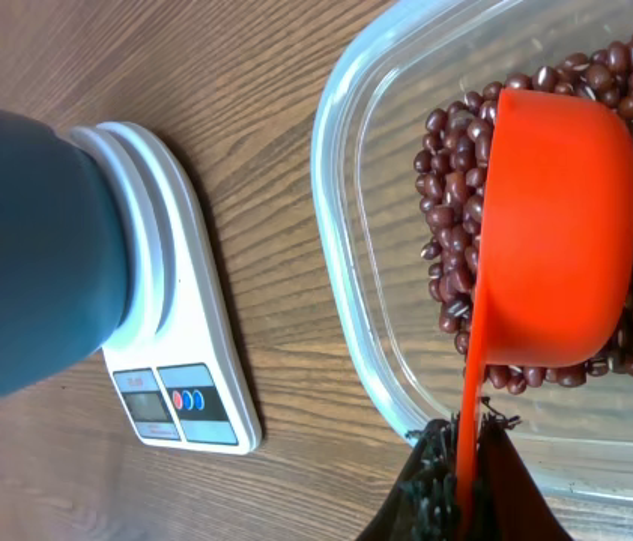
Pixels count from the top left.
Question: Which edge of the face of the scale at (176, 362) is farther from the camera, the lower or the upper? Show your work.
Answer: Normal (right, down, forward): [-0.73, 0.26, -0.63]
Result: Lower

